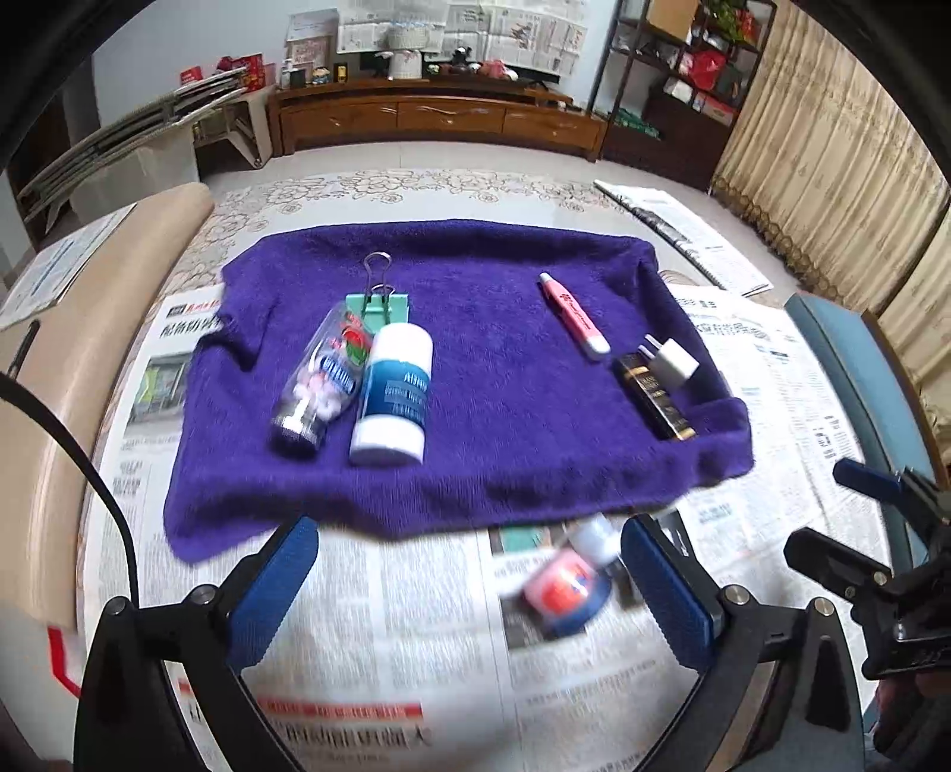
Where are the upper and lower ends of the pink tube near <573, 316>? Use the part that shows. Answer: <540, 274> and <604, 360>
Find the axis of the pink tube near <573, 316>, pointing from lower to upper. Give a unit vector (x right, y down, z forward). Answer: [-0.37, -0.78, 0.51]
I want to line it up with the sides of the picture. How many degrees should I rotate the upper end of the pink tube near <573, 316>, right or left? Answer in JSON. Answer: {"turn": "right", "degrees": 37}
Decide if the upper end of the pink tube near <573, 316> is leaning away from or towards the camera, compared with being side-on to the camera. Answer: Away
